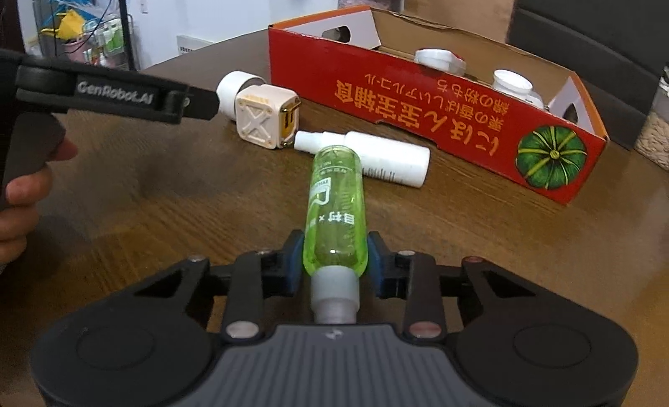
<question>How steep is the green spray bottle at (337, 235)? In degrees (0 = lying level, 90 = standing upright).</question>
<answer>5 degrees</answer>
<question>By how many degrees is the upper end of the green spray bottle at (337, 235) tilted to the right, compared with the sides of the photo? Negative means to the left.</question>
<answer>3</answer>
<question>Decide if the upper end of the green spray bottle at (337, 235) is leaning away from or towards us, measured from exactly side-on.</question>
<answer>Away</answer>
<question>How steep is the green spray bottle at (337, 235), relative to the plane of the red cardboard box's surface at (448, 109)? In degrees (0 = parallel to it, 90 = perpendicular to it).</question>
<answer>59 degrees</answer>
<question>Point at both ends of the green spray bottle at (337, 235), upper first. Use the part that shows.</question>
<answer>(341, 146) and (331, 324)</answer>
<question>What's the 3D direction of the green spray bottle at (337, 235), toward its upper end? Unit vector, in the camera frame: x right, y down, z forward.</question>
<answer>[0.05, -0.64, 0.76]</answer>
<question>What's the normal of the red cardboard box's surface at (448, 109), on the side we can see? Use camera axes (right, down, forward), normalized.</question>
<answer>[-0.54, 0.62, -0.57]</answer>
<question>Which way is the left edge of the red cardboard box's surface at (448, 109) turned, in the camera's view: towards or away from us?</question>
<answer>Away</answer>
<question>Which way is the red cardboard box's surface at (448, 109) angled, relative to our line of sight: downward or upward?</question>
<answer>Down</answer>
